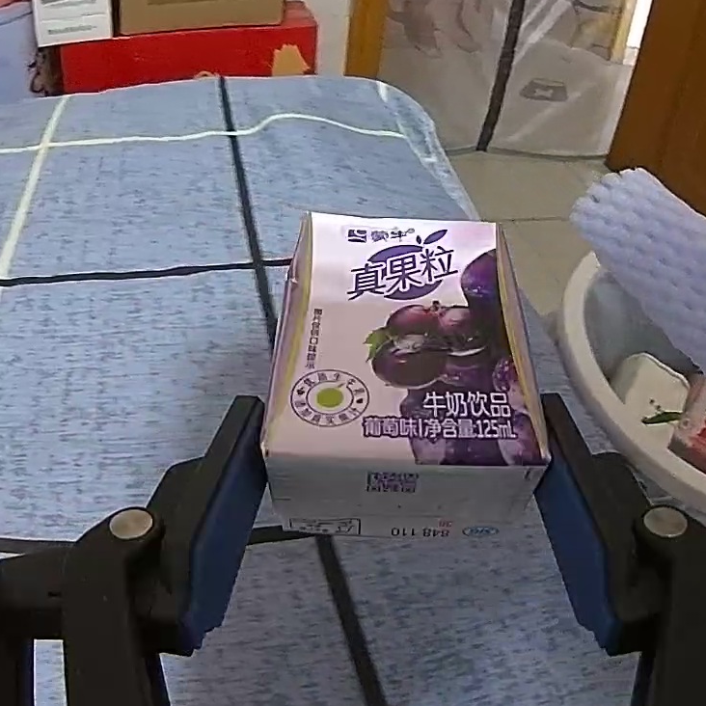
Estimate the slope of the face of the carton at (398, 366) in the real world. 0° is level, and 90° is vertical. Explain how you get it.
Normal (right, down, forward): x=0.03, y=-0.65, z=-0.76
Up: x=0.05, y=-0.68, z=-0.74
Result: 2 degrees
